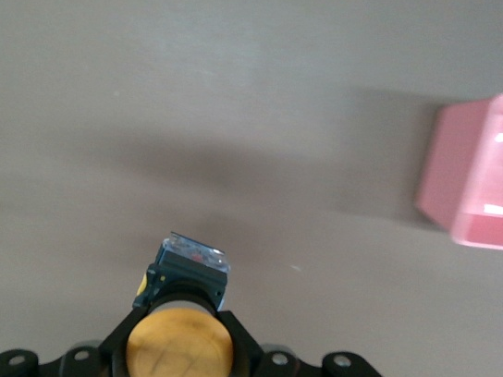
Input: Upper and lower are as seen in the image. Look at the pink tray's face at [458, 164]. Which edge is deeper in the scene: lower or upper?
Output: Upper
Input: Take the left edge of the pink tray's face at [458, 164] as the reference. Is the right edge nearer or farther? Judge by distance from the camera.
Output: Nearer
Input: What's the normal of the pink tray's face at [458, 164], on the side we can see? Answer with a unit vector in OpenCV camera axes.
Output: [-0.99, -0.13, -0.02]
